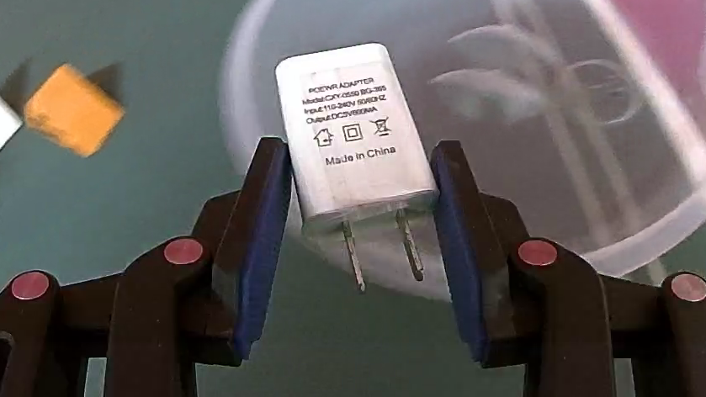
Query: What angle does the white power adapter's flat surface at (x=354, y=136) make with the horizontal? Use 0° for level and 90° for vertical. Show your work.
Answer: Normal (right, down, forward): (-0.07, -0.37, -0.92)
Up: (-0.17, -0.48, -0.86)
Result: 9°.
